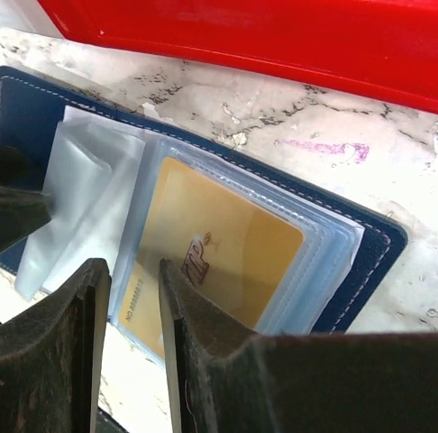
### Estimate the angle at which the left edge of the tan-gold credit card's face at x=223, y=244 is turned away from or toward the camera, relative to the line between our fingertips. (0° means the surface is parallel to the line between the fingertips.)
34° away

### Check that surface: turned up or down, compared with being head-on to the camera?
down

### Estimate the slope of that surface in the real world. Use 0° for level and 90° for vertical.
7°

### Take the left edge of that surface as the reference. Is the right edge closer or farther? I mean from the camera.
closer

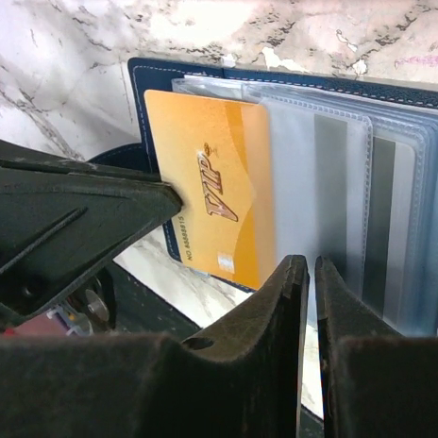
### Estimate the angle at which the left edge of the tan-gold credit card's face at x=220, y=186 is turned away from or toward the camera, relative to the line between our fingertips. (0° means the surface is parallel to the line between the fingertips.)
26° away

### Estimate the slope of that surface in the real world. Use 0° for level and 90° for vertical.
8°

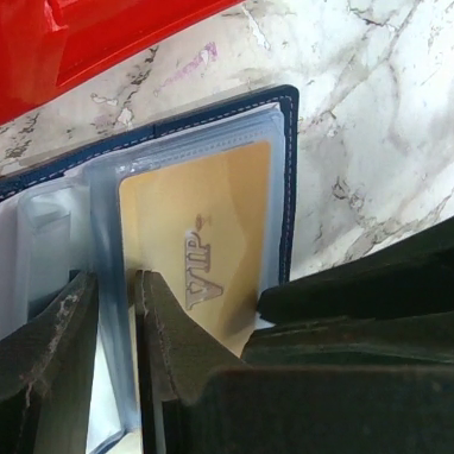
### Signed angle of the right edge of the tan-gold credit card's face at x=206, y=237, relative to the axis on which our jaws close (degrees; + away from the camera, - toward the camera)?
34

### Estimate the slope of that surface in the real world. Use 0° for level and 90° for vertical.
4°

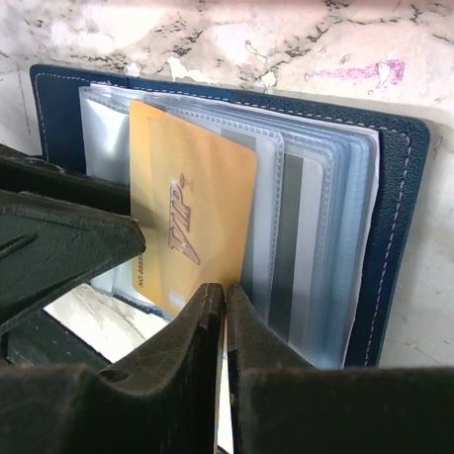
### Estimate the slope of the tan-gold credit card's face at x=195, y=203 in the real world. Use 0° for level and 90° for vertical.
4°

